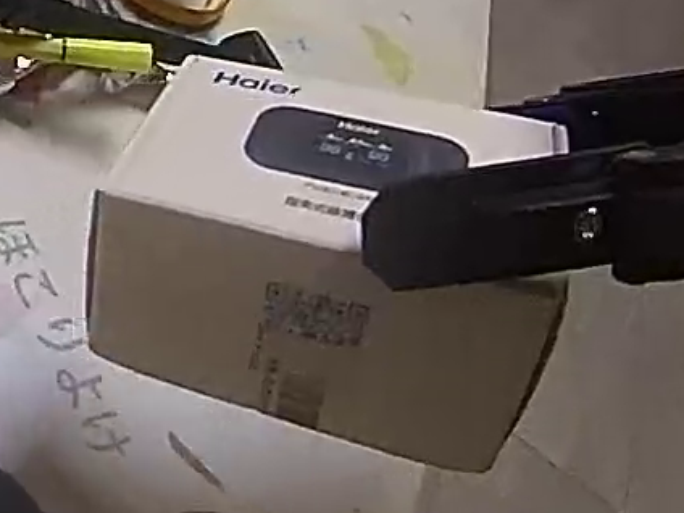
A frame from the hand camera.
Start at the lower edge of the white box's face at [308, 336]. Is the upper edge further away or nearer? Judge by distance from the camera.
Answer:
nearer
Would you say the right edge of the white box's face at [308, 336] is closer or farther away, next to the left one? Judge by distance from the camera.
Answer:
closer
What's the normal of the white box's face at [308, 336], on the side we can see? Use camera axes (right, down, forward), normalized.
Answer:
(-0.16, 0.55, -0.82)
